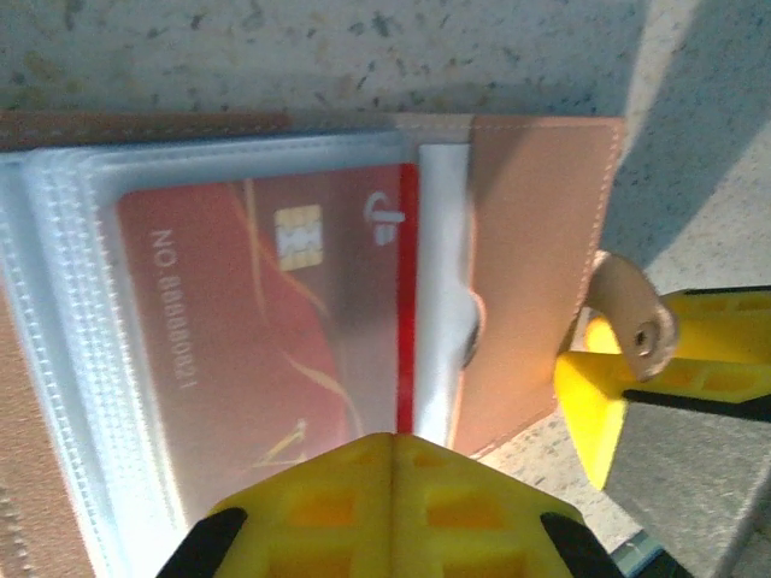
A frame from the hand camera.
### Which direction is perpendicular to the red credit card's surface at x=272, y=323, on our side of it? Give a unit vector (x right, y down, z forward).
x=0.60, y=0.30, z=-0.74

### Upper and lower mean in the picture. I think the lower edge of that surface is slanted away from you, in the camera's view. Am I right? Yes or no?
Yes.

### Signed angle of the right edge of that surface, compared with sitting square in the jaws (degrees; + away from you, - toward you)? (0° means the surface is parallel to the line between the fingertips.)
38

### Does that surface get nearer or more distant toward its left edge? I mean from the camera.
Nearer.

